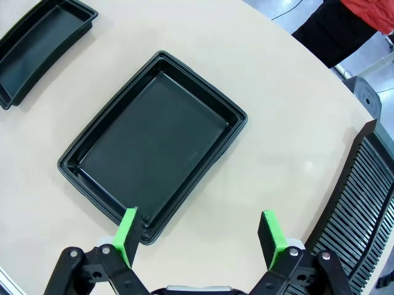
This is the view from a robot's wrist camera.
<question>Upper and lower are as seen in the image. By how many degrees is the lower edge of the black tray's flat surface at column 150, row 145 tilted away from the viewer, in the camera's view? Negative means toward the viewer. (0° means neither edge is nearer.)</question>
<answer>-11</answer>
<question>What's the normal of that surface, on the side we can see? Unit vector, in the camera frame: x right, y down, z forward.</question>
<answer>(0.16, -0.18, -0.97)</answer>
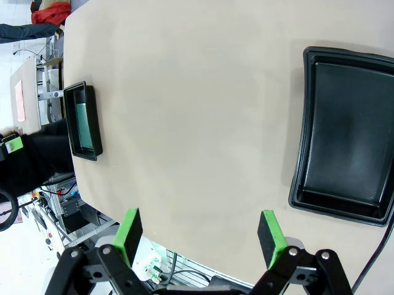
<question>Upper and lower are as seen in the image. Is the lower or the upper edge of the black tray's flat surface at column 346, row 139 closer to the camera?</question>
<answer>upper</answer>
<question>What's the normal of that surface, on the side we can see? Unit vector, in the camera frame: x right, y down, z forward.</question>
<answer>(-0.55, 0.23, -0.81)</answer>
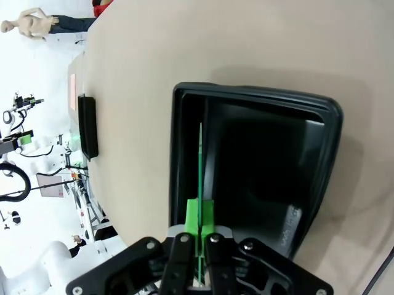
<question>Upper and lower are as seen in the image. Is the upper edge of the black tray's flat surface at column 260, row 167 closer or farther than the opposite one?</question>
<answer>closer</answer>
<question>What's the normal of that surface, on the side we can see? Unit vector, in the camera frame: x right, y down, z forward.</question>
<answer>(-0.78, 0.13, -0.62)</answer>
